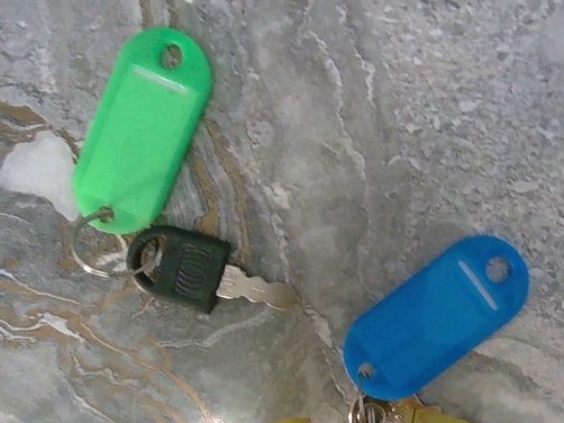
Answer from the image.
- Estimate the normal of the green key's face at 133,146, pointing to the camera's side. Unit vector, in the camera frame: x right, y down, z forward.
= [-0.24, -0.06, -0.97]
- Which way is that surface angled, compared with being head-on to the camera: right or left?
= Left.
